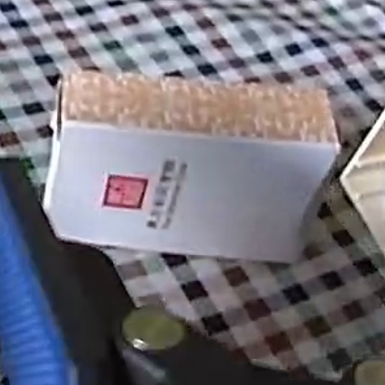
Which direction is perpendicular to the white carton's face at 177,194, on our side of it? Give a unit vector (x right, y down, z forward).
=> (0.08, 0.62, -0.78)
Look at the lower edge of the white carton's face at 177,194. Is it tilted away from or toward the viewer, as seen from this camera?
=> away from the viewer
